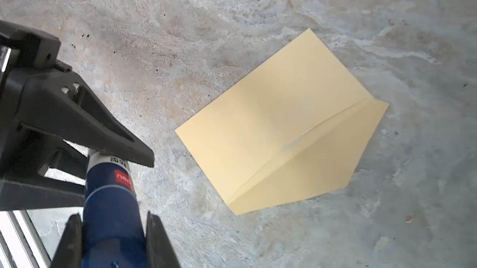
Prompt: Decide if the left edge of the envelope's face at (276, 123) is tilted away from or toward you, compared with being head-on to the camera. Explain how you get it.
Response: Normal (right, down, forward): (0.29, 0.01, -0.96)
Result: Toward

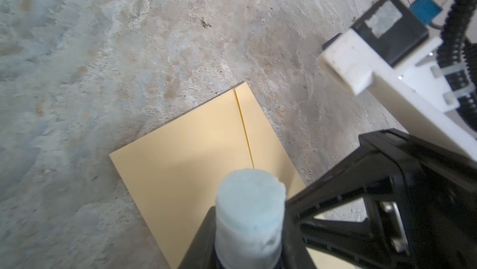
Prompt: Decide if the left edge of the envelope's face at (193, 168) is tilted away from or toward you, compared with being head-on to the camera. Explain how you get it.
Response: Normal (right, down, forward): (0.49, -0.23, -0.84)
Result: Toward

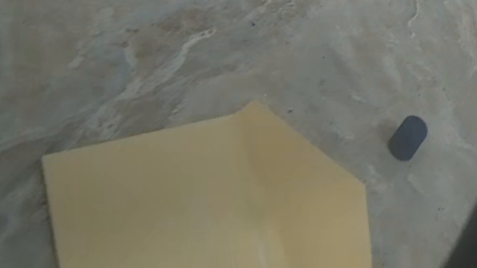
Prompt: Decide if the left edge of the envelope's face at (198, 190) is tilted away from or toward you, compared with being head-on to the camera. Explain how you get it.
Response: Normal (right, down, forward): (0.35, -0.61, -0.71)
Result: Toward

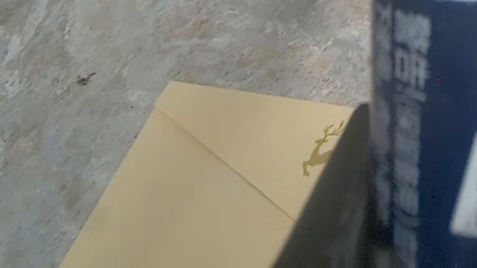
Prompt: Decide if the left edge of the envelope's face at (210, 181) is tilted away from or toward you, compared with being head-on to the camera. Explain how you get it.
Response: Normal (right, down, forward): (-0.33, -0.47, -0.82)
Result: Away

